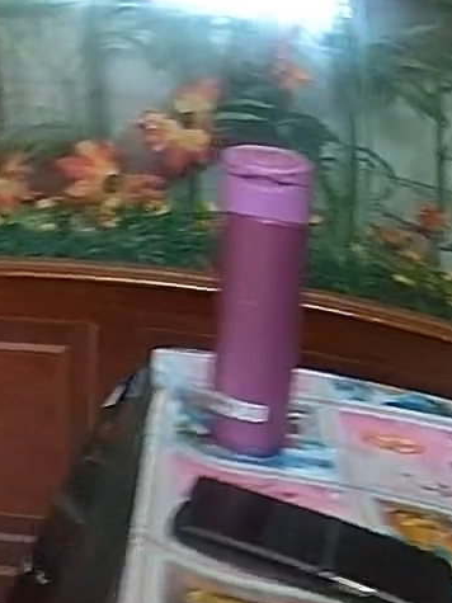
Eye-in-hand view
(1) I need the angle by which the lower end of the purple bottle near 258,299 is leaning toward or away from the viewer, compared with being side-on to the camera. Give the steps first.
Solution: Ends: lower 245,455; upper 260,145
Axis, upper to lower (right, down, forward): (-0.08, 0.98, 0.18)
Result: 11° away
